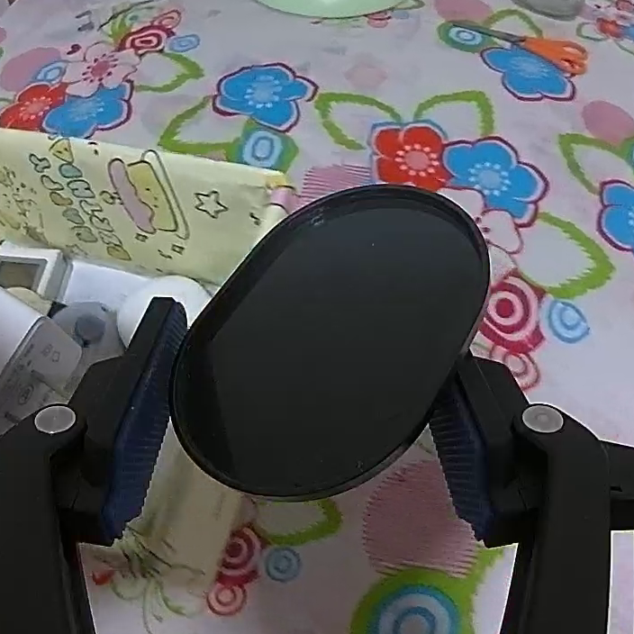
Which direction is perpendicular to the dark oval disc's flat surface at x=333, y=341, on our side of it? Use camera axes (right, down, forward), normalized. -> (-0.28, -0.56, -0.78)
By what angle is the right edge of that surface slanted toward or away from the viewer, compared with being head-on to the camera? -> 17 deg toward the viewer
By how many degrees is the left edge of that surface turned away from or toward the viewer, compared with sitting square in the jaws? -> 18 deg away from the viewer
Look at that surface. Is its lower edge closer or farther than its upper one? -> closer
